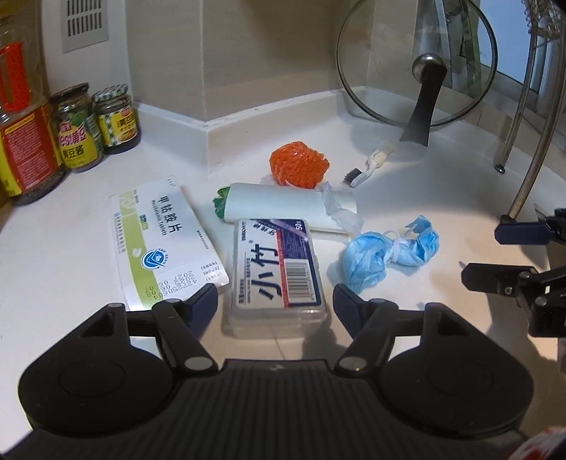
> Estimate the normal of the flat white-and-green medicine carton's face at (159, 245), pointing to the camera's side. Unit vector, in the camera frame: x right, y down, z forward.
x=0.08, y=-0.73, z=-0.68
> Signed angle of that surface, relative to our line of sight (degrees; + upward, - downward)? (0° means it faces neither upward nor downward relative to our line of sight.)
45
